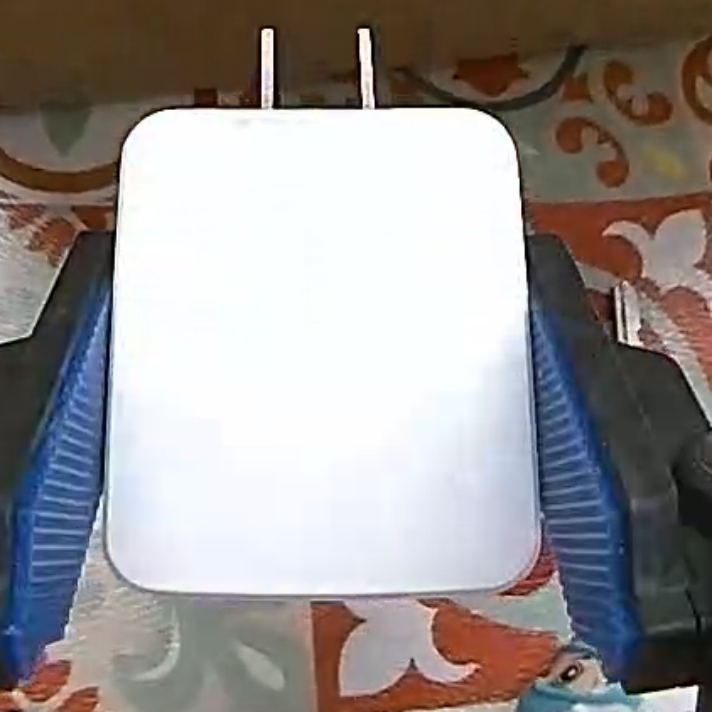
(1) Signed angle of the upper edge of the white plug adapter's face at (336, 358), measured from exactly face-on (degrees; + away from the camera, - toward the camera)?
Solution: 10
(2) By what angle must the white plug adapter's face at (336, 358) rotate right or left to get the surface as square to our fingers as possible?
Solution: 0°
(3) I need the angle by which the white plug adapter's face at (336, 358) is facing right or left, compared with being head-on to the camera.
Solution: right by 2°
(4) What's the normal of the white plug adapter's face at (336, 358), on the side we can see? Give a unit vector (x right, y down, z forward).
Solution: x=0.05, y=-0.17, z=-0.98
